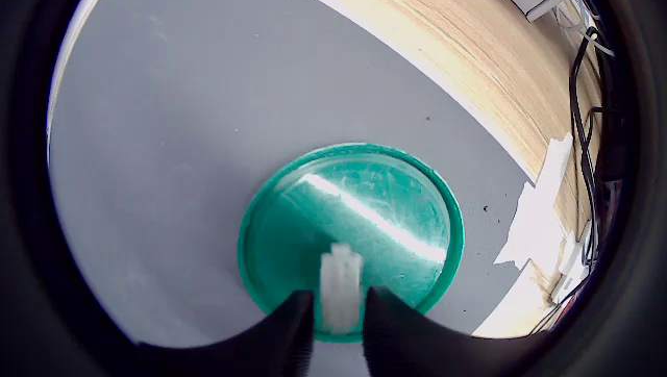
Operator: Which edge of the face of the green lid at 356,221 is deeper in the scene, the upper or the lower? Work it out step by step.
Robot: Normal (right, down, forward): (0.06, 0.09, -0.99)
Result: Lower.
